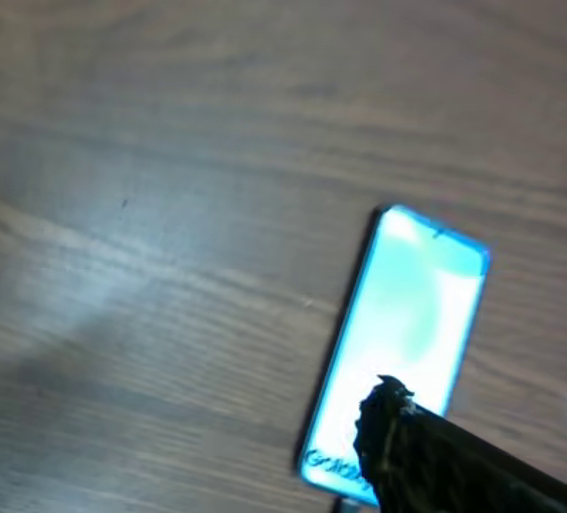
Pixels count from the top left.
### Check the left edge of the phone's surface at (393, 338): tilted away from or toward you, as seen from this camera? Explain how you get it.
Normal (right, down, forward): (0.50, -0.05, -0.86)
Result: Toward.

